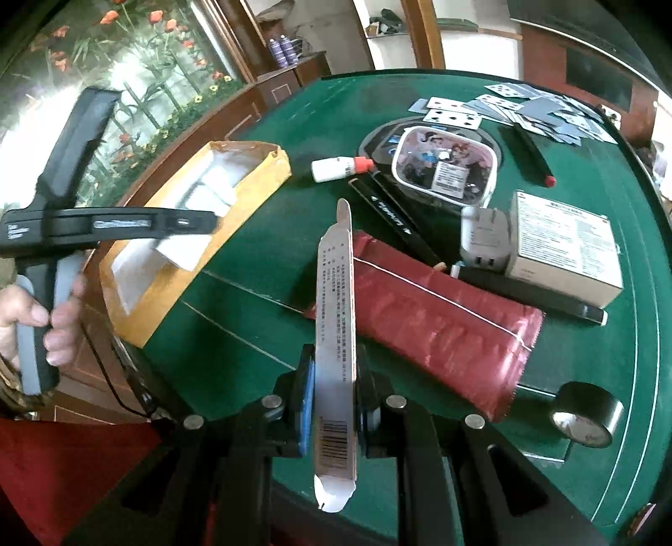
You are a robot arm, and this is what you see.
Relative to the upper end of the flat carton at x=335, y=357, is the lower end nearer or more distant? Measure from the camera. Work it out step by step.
Ends: lower x=332, y=512; upper x=338, y=198
Axis, upper to lower (right, down, forward): (-0.02, 0.86, -0.52)
Result: Nearer
